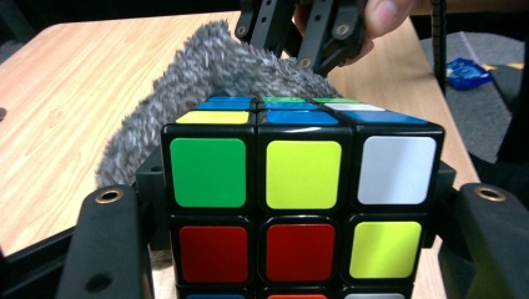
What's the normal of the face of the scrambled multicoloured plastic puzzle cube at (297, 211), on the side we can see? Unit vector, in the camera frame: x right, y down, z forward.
x=0.00, y=0.30, z=-0.95
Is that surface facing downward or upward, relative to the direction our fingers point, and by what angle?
0 degrees
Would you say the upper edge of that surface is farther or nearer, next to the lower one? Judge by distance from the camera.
nearer
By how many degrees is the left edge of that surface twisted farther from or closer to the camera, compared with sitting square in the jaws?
0 degrees
